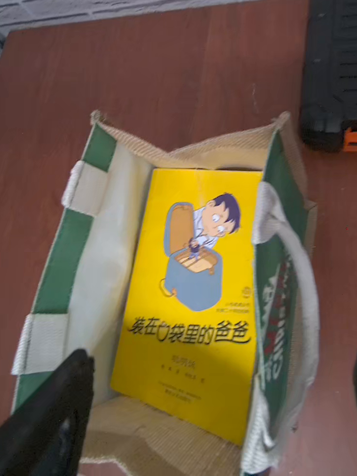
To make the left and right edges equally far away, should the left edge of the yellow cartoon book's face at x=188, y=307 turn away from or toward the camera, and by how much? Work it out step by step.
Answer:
Normal (right, down, forward): (-0.48, -0.19, -0.86)
Result: turn it toward the camera by 27 degrees
